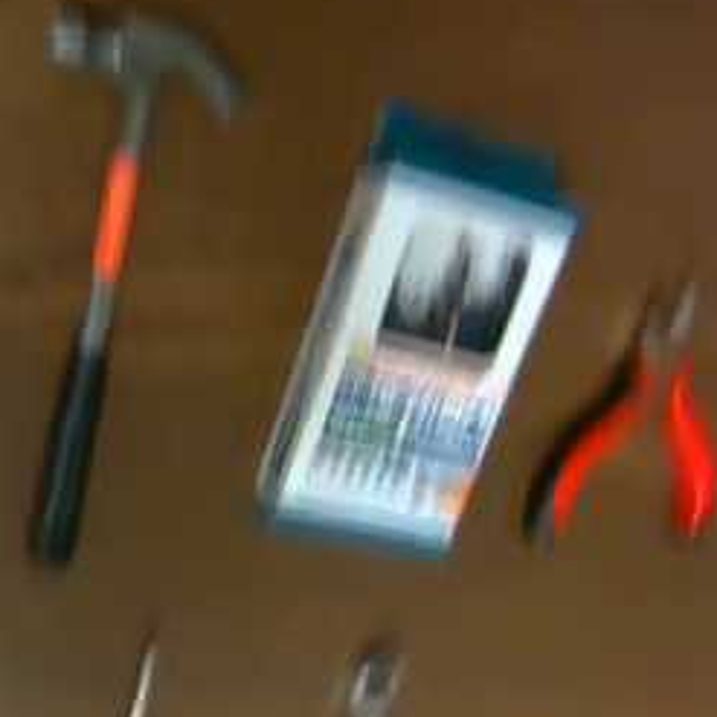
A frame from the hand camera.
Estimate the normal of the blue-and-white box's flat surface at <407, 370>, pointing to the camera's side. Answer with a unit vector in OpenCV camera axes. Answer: x=0.48, y=0.18, z=-0.86
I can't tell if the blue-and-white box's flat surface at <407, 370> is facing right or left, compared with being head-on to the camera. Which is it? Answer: Right
